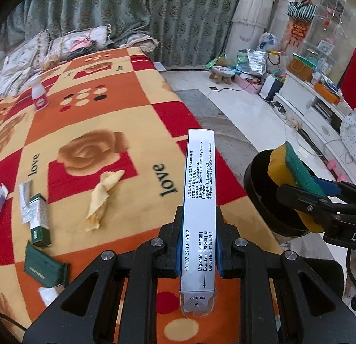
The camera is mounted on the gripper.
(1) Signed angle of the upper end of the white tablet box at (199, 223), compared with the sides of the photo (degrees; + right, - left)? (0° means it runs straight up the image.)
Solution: 2
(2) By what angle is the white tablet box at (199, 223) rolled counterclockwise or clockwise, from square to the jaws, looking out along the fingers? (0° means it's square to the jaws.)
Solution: 2° clockwise
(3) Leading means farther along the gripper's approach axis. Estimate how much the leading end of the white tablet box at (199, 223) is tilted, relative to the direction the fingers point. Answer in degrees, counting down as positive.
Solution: -52
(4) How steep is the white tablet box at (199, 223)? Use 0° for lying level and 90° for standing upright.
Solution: 13°
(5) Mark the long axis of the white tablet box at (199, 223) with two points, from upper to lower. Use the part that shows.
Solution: (202, 129) and (196, 315)
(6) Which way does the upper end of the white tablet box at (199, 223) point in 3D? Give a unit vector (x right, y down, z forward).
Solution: [0.08, -0.92, 0.39]
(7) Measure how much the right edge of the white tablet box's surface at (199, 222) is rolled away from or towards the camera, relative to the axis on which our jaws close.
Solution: 6° away from the camera
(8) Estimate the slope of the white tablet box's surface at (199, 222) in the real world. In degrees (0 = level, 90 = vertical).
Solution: 14°
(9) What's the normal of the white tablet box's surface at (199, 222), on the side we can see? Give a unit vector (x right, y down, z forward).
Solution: [0.00, -0.39, -0.92]
